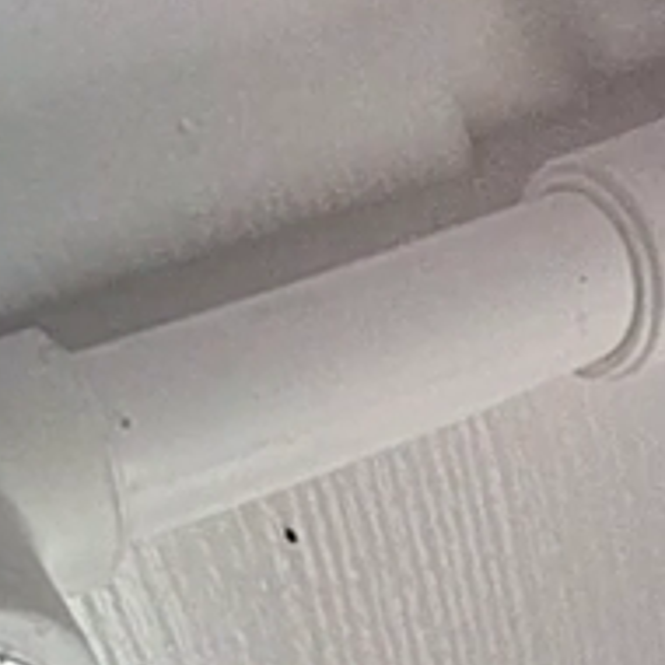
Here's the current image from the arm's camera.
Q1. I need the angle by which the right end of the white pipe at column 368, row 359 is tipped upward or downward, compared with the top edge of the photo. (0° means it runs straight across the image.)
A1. 22° up.

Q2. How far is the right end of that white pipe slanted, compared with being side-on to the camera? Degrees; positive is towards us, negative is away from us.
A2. -30

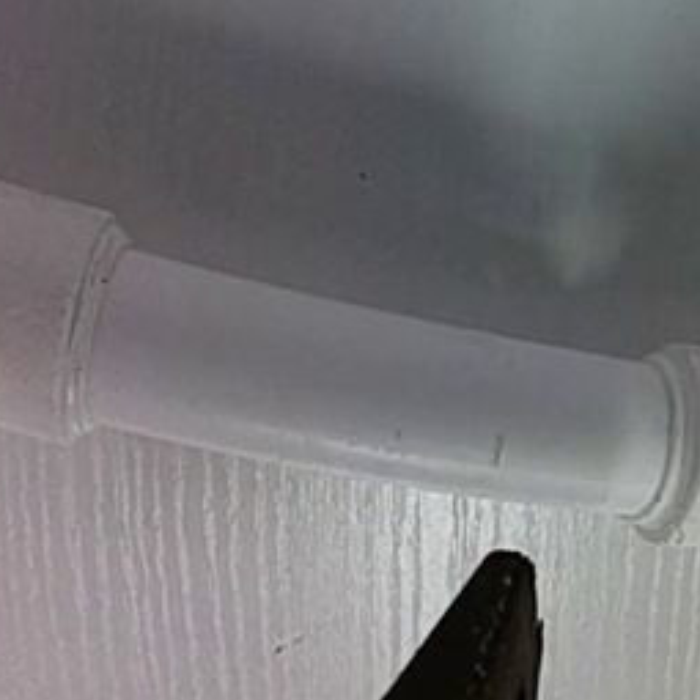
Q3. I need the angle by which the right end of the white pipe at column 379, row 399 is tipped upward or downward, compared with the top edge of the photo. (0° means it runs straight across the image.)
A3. 12° down.

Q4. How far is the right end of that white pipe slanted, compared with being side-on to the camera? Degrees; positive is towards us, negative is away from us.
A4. -9

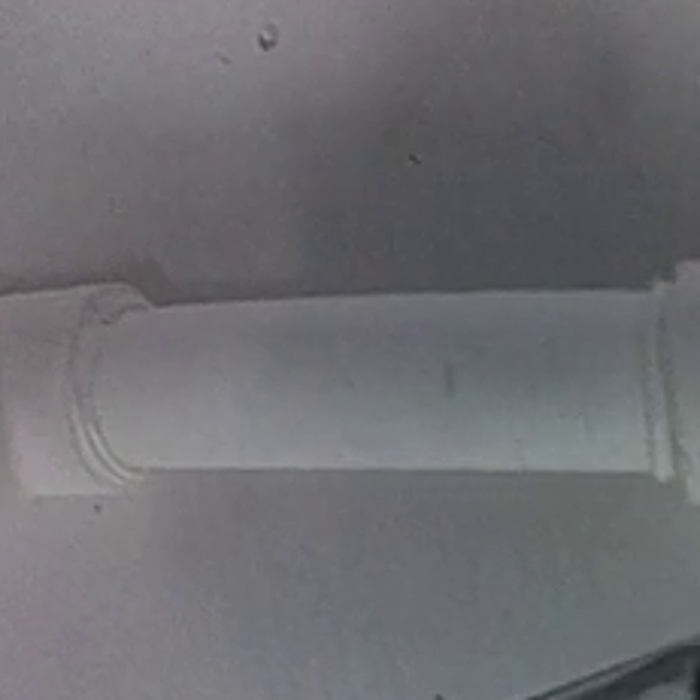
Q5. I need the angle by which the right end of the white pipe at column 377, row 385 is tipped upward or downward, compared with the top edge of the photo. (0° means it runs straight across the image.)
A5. 1° up.

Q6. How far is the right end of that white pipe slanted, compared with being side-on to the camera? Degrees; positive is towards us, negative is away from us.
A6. 22

